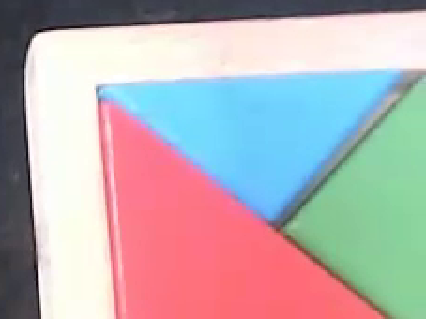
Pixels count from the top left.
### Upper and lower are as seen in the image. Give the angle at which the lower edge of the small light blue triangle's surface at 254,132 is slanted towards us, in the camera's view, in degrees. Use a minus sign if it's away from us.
28

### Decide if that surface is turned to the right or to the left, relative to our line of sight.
right

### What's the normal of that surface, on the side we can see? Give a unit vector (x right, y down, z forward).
[0.35, -0.42, -0.84]

